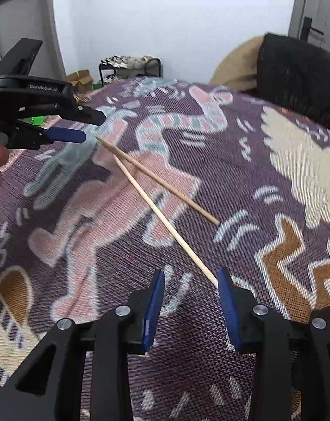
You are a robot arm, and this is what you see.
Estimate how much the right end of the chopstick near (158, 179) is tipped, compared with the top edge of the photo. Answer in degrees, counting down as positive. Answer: 35
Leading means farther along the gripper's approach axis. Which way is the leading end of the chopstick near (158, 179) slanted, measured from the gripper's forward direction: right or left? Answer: Left.
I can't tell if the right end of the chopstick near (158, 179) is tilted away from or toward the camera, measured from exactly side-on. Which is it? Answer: Toward the camera.
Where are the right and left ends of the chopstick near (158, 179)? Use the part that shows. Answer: (219, 224) and (96, 137)
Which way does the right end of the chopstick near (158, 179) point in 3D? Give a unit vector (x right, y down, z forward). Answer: (0.71, 0.56, -0.43)
